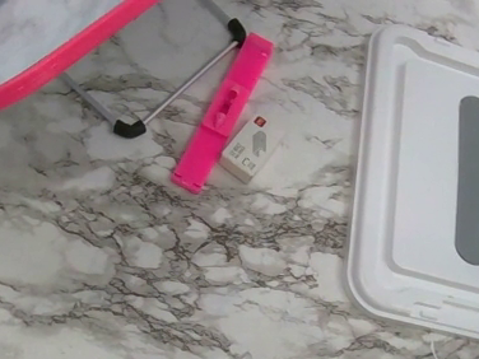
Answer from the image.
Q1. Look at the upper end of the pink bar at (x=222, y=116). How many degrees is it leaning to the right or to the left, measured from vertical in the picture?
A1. 28° to the right

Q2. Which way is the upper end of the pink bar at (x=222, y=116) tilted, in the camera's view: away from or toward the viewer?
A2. away from the viewer

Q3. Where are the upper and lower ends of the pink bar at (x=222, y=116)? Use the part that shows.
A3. (x=263, y=38) and (x=184, y=188)

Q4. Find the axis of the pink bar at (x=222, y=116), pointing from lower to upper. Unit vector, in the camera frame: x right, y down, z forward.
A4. x=0.39, y=-0.78, z=0.48

